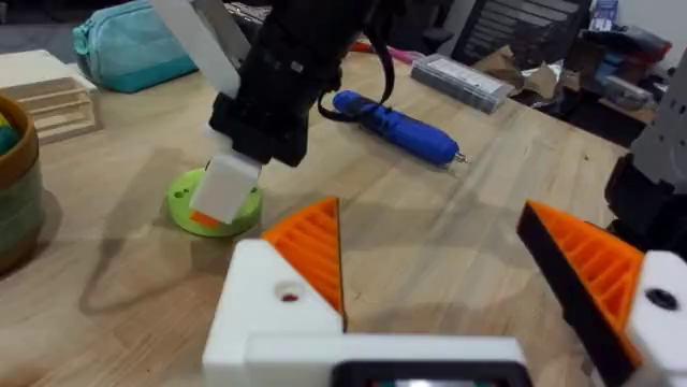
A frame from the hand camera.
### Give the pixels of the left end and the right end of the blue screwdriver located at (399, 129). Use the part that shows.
(335, 94) and (464, 163)

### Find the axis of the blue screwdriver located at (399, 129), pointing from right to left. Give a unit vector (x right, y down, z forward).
(-0.79, -0.51, 0.35)

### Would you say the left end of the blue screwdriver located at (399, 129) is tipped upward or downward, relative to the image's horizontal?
Upward.

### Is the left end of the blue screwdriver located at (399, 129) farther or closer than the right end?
Farther.

